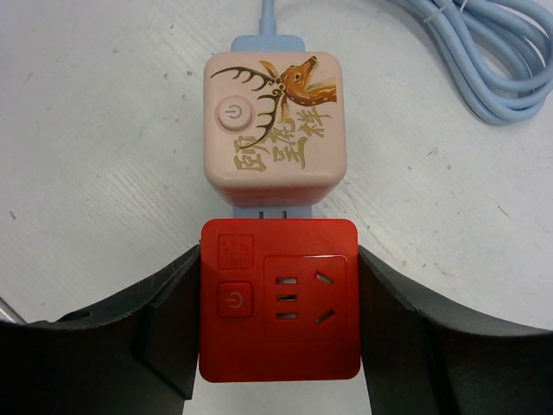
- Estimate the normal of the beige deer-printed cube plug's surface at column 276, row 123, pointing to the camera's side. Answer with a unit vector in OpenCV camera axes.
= x=0.01, y=-0.12, z=-0.99
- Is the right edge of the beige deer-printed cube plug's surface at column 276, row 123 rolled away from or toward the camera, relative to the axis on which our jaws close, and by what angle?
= away by 2°
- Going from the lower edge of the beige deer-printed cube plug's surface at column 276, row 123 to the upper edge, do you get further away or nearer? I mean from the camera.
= further away
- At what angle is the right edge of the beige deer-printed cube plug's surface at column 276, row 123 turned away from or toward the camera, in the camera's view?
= away by 1°
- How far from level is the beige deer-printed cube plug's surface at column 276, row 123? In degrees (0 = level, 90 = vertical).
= 6°
